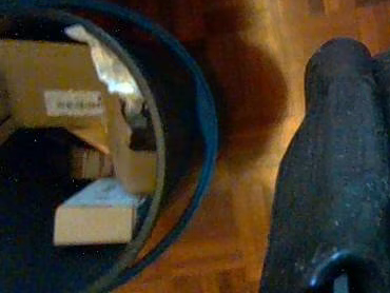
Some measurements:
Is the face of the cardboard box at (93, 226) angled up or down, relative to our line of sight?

down

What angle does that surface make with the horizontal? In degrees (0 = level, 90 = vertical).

16°

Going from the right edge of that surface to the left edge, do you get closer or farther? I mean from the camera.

farther

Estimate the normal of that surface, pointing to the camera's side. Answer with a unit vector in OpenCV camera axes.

(-0.13, 0.15, -0.98)

